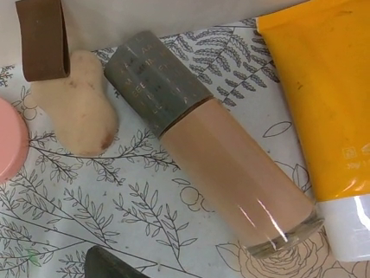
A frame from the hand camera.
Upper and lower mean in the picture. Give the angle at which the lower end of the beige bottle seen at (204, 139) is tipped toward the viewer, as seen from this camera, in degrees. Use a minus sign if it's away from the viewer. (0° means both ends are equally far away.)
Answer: 4
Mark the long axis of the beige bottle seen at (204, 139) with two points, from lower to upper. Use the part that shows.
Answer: (294, 245) and (123, 43)
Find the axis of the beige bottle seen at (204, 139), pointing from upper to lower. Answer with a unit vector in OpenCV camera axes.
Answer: [0.62, 0.78, -0.09]
